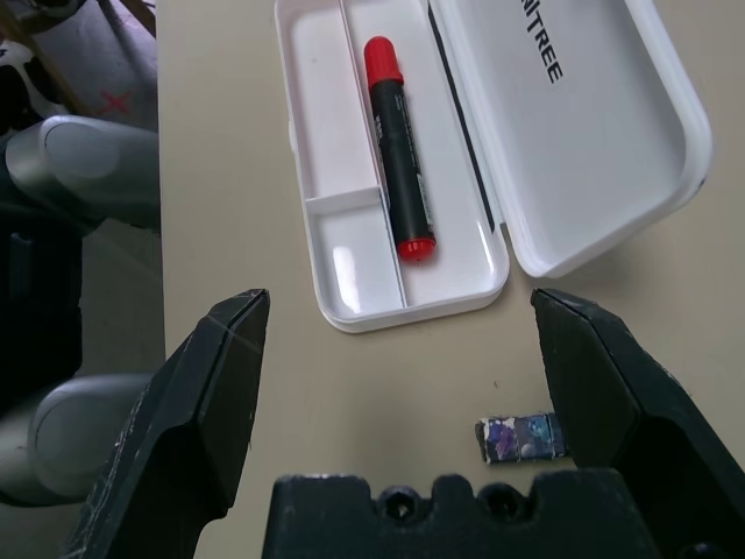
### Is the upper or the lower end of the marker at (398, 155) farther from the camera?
upper

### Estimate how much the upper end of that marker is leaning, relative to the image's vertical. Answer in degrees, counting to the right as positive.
-10

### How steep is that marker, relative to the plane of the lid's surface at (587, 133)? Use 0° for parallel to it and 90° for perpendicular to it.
0°

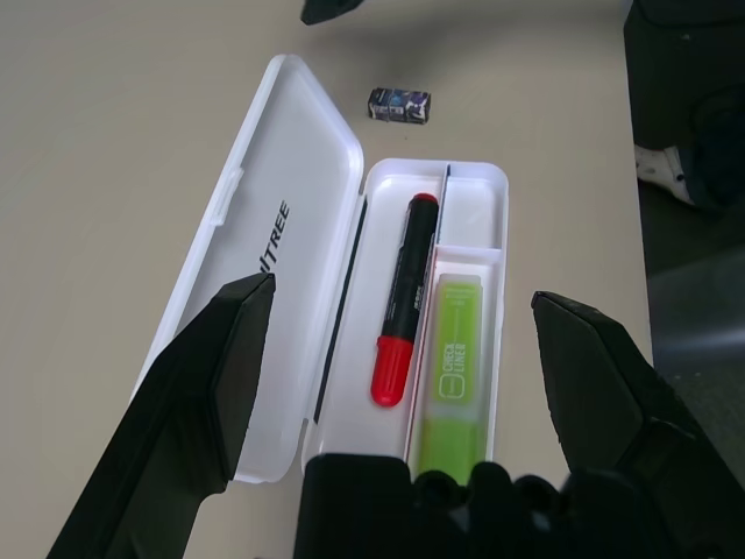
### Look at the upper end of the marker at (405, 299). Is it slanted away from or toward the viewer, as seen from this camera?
away

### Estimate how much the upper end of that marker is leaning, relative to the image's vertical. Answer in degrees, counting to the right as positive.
11

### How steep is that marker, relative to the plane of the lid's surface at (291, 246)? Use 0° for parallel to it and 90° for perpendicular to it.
1°

